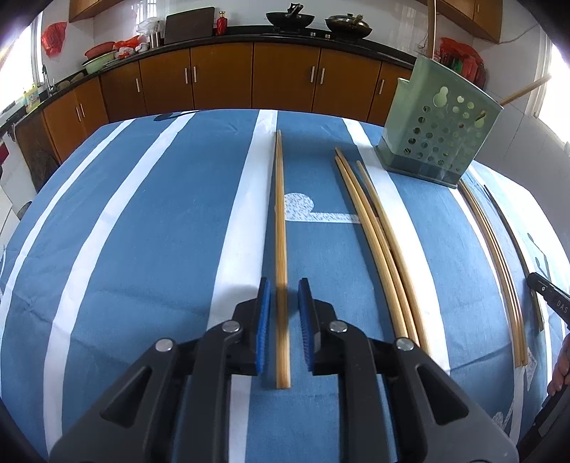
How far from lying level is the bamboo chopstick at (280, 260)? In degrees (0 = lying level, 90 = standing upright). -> 0°
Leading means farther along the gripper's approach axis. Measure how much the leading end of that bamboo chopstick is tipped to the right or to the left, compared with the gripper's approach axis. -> 2° left
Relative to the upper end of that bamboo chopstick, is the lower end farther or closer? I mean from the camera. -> closer
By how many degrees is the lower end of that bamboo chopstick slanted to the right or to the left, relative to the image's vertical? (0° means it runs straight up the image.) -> 1° right
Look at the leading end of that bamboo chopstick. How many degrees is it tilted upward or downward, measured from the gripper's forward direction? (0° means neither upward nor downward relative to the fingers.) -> 36° up
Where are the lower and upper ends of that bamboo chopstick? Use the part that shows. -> (284, 389) and (278, 130)
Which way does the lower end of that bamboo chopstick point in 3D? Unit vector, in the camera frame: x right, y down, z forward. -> (0.03, 0.78, -0.62)
